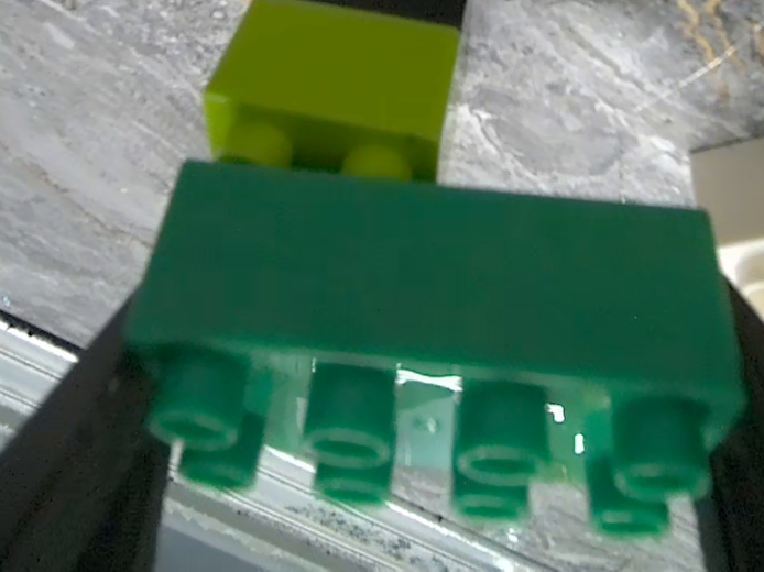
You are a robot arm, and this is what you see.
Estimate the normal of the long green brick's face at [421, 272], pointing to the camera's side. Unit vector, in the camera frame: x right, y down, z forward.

(-0.04, -0.34, -0.94)

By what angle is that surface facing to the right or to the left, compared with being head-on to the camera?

0°

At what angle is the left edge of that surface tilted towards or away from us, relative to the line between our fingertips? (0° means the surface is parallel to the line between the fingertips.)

Towards by 1°

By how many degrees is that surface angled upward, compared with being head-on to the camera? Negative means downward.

21

